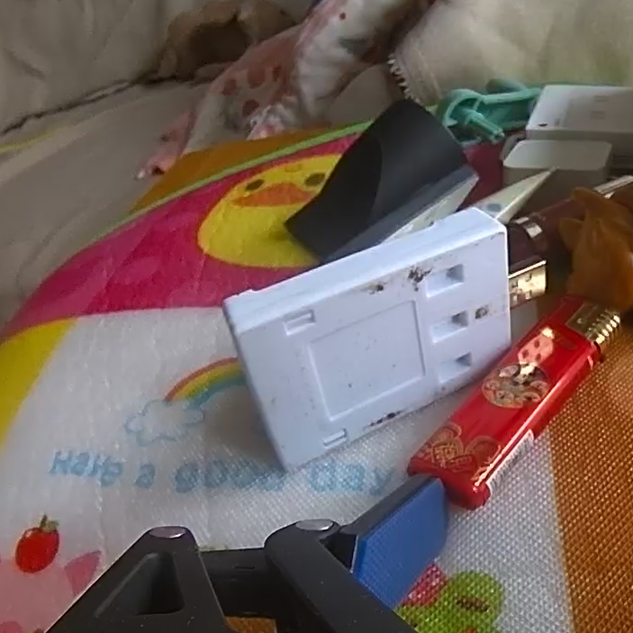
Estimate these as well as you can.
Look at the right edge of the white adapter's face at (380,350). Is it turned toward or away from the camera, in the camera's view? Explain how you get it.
Normal (right, down, forward): x=0.34, y=0.47, z=-0.81
Result: Away from the camera
